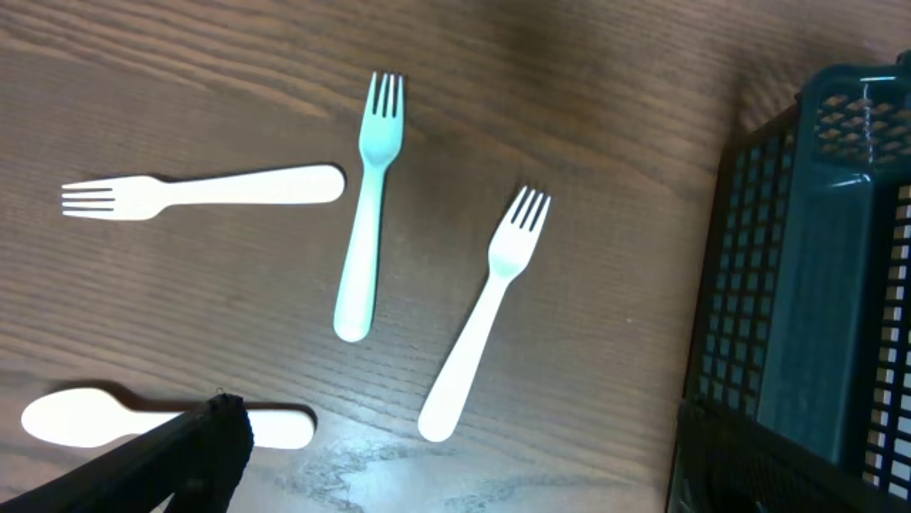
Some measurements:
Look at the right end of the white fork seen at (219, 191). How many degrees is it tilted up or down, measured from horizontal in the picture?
5 degrees up
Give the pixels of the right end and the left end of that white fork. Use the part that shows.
(344, 181) and (61, 204)
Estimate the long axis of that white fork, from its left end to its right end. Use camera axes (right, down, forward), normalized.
(1.00, -0.08, 0.02)
